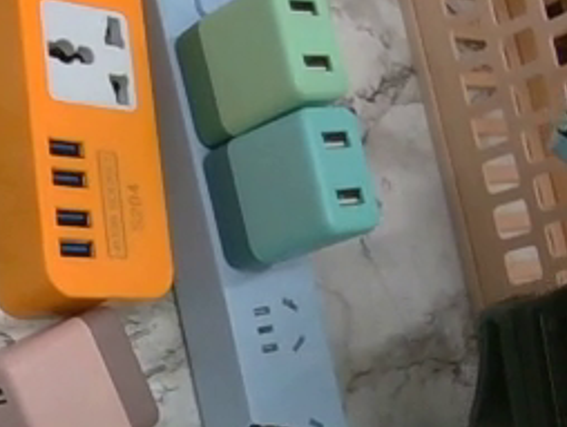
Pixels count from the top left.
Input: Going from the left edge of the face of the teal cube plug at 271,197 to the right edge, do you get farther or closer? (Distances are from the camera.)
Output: Closer.
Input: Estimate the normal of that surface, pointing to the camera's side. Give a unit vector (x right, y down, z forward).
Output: (-0.66, 0.06, -0.75)
